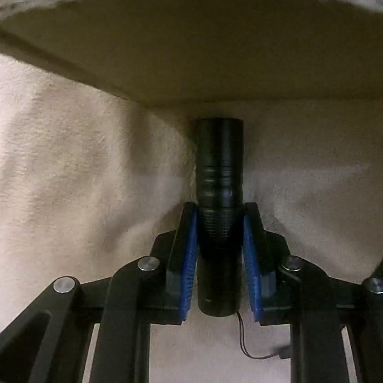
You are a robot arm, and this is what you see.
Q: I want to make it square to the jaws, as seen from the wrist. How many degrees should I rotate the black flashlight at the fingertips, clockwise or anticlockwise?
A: 0°
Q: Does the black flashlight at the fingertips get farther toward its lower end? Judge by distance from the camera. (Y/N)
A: Y
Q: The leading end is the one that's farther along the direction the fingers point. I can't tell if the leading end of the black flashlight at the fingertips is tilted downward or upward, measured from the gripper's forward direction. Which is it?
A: Upward
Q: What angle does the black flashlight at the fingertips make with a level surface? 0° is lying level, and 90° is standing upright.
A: 0°
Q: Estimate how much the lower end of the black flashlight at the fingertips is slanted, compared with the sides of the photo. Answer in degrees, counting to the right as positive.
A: -1
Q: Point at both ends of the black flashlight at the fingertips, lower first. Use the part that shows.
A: (218, 316) and (220, 118)
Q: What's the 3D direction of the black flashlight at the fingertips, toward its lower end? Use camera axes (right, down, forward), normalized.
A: x=0.00, y=0.99, z=0.17
